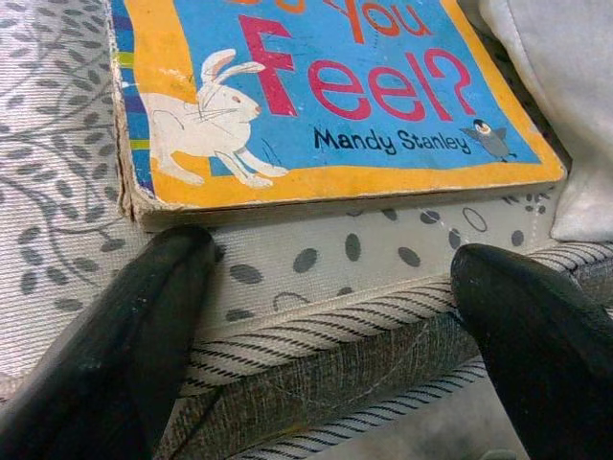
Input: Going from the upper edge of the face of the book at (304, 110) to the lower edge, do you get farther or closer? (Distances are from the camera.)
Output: closer
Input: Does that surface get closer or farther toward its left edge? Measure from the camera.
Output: closer
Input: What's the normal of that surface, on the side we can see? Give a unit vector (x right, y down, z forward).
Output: [0.35, -0.44, -0.82]
